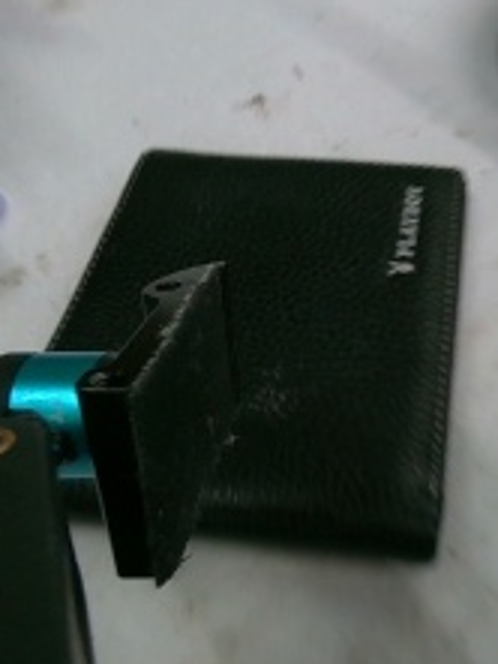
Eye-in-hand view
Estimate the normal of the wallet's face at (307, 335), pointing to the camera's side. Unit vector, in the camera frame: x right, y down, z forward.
x=-0.22, y=-0.59, z=-0.78
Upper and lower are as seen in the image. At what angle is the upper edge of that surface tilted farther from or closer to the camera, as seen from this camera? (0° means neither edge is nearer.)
36° farther from the camera
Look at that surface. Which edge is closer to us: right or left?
The right edge
